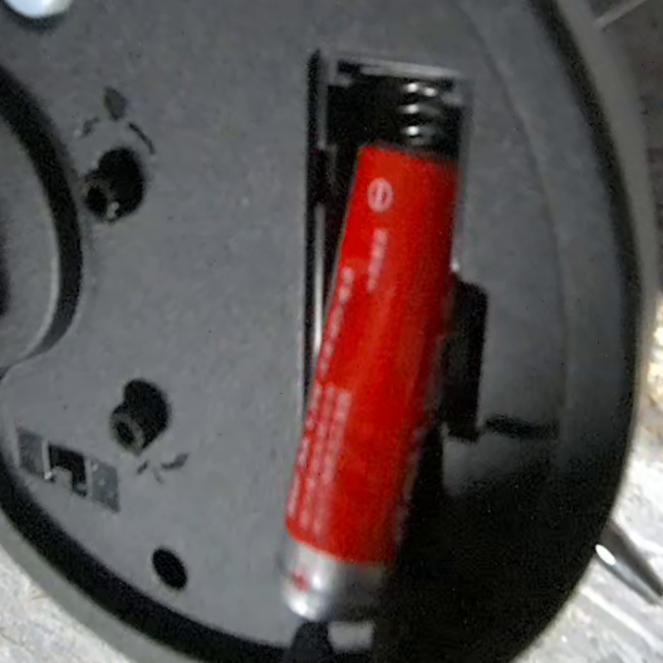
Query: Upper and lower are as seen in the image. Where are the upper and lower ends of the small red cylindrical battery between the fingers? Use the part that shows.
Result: 413,149 and 328,623
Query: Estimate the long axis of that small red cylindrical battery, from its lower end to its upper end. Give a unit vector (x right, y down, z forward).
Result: (0.18, -0.95, -0.25)
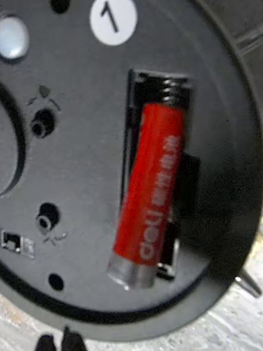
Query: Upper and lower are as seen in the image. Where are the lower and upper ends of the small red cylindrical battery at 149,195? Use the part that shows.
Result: 130,290 and 168,104
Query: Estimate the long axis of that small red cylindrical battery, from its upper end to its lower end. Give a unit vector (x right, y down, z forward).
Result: (-0.22, 0.97, 0.00)
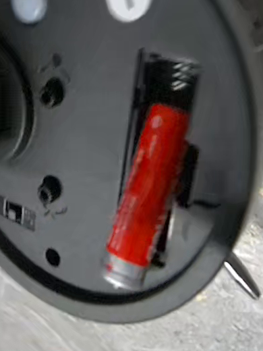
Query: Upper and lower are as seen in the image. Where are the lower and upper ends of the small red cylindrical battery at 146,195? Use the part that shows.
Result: 119,287 and 172,106
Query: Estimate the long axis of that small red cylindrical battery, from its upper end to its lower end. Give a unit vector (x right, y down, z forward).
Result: (-0.29, 0.93, 0.21)
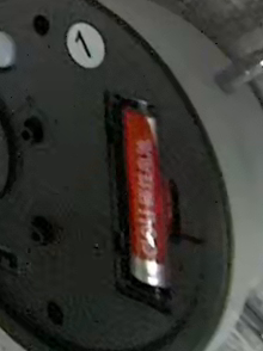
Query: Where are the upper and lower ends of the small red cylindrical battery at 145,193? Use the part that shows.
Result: 138,104 and 152,287
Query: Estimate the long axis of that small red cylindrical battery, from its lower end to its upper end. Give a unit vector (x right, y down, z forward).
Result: (0.02, -0.96, -0.29)
